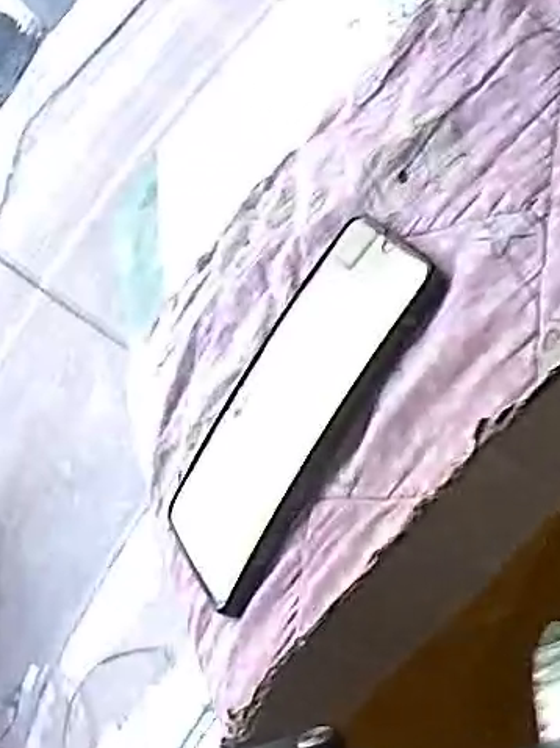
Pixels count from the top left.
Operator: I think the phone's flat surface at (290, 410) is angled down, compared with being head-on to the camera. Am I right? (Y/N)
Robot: N
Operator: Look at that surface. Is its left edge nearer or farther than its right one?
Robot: farther
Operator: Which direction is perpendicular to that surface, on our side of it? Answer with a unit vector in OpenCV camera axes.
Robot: x=-0.75, y=-0.43, z=-0.50
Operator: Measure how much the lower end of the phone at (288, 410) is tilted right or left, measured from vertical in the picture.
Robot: left by 31°
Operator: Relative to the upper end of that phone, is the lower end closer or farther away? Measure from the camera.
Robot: farther away
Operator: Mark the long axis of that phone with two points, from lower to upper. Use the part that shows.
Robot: (190, 591) and (402, 237)
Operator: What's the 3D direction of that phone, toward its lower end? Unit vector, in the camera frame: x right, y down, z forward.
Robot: x=-0.56, y=0.82, z=0.12
